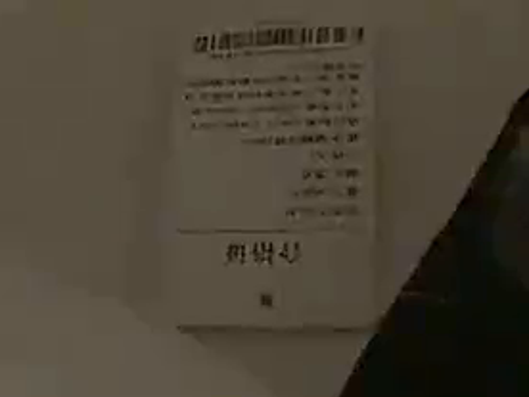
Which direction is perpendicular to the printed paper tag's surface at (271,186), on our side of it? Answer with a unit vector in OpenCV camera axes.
x=-0.15, y=-0.65, z=-0.75
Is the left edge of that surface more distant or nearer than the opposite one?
more distant
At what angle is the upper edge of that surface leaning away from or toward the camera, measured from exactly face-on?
away from the camera by 41 deg
